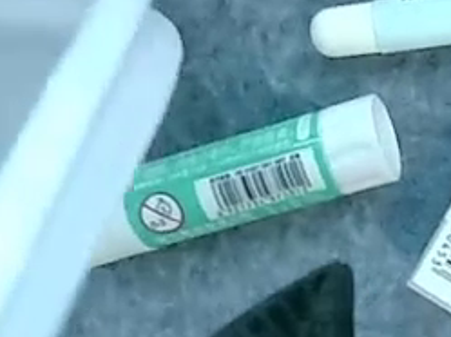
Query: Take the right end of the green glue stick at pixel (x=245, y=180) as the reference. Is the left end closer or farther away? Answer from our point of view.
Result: Farther away
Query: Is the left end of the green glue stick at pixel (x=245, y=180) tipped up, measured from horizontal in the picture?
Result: No
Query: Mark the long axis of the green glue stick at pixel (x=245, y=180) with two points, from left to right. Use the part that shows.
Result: (x=82, y=235) and (x=394, y=130)
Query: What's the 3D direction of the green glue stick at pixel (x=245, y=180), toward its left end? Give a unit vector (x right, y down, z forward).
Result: x=-0.87, y=0.30, z=0.40
